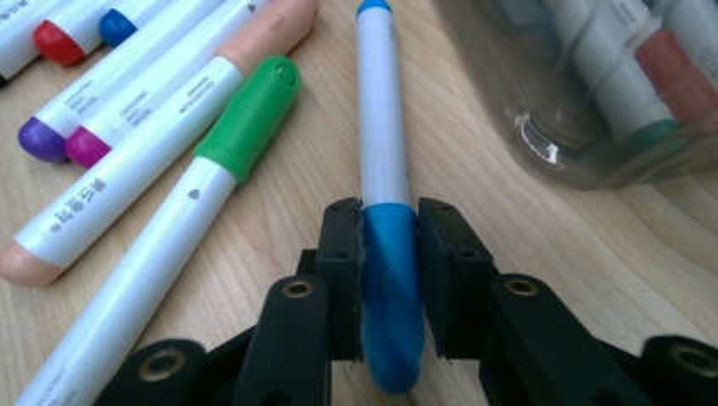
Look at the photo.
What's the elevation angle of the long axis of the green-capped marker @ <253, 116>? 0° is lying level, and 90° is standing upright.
2 degrees
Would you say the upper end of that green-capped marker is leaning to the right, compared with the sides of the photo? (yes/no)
yes
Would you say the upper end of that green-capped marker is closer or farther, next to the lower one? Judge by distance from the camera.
farther
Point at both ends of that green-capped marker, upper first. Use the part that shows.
<293, 63> and <214, 169>
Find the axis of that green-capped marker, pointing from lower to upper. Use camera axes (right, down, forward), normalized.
x=0.42, y=-0.81, z=0.40
